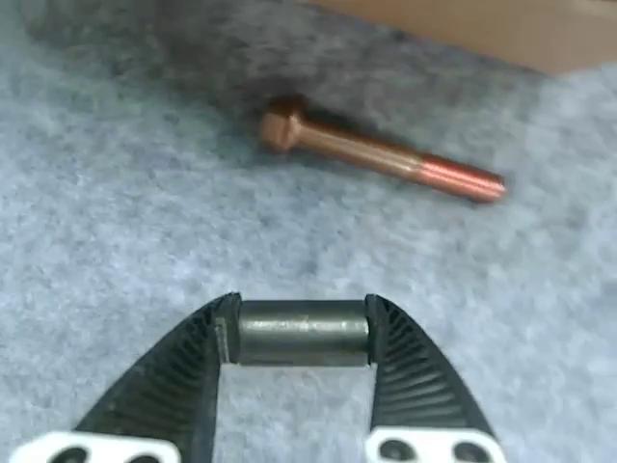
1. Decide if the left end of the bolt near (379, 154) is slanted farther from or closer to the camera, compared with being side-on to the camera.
Closer
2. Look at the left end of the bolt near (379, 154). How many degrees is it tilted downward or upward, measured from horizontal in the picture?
Up by 18 deg
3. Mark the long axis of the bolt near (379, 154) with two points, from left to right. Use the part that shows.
(262, 115) and (504, 195)
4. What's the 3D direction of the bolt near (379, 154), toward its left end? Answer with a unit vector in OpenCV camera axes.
[-0.95, -0.30, -0.08]
